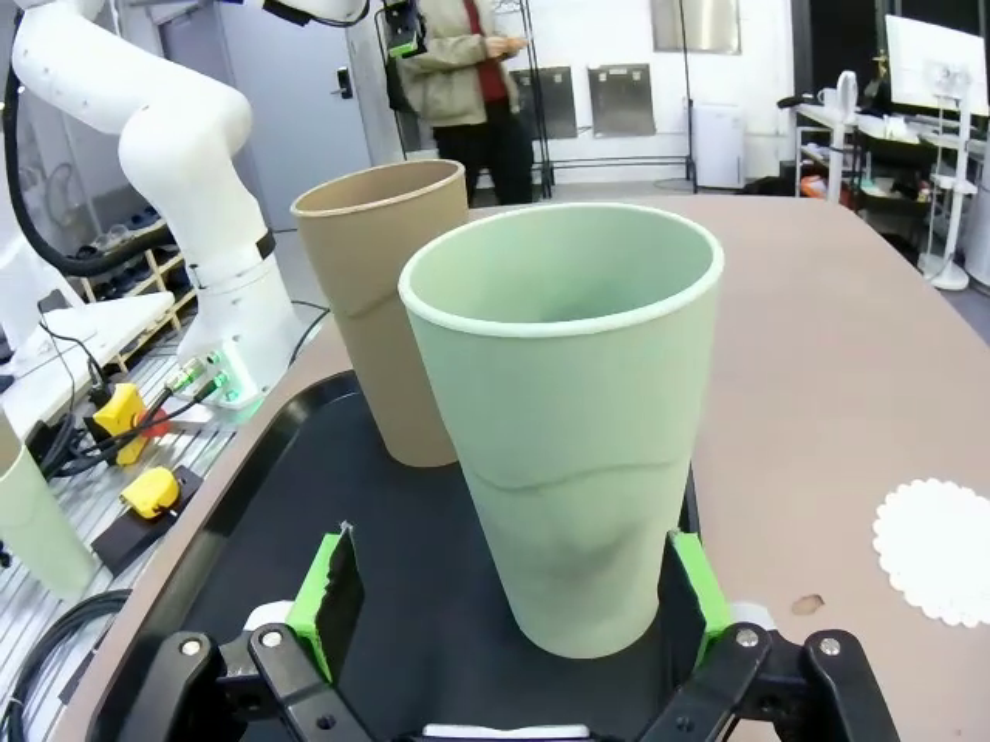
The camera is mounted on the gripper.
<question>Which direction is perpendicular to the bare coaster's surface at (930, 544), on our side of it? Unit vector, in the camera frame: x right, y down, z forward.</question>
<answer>(-0.14, -0.83, -0.54)</answer>
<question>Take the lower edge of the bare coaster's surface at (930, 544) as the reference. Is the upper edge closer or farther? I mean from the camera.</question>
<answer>farther</answer>
